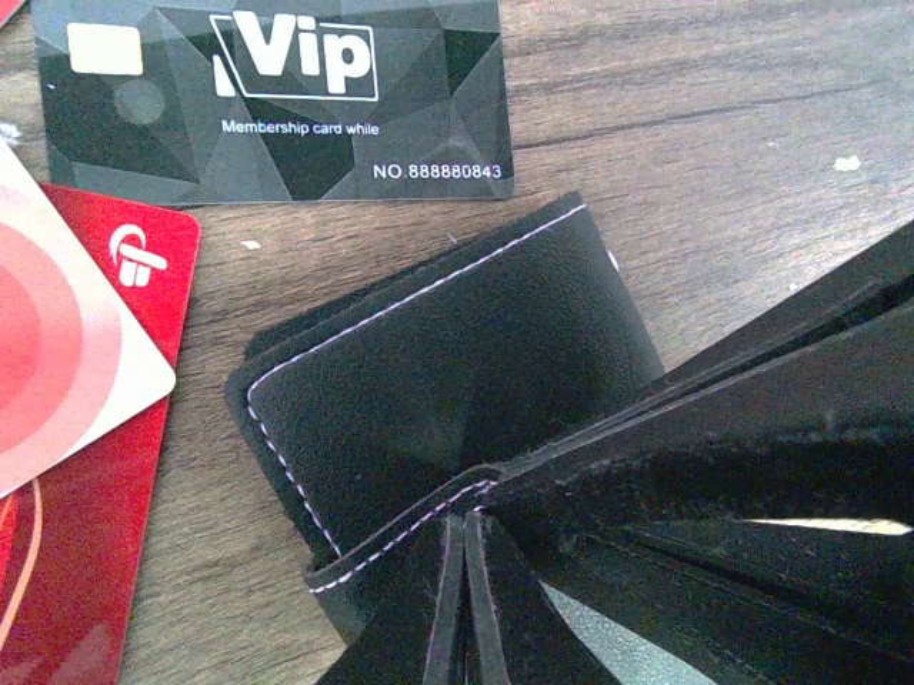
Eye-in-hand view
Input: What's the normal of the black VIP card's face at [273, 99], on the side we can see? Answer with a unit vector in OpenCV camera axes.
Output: [0.27, 0.01, -0.96]
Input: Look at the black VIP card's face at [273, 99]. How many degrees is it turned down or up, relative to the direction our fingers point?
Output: up by 24 degrees
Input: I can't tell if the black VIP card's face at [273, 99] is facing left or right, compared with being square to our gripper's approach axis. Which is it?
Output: right
